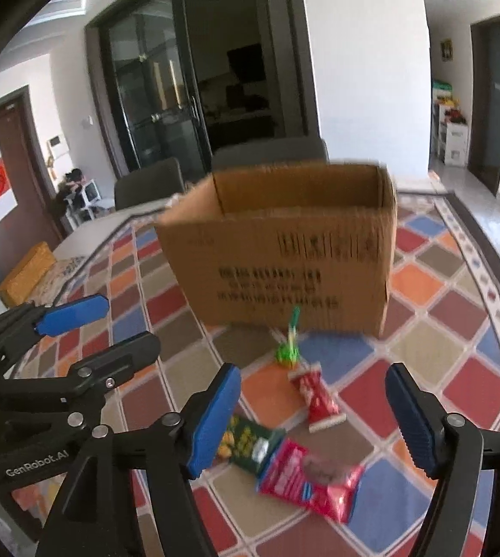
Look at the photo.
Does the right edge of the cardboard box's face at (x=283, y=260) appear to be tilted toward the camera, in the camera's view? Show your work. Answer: Normal (right, down, forward): [-0.33, 0.66, -0.67]
Result: Yes.
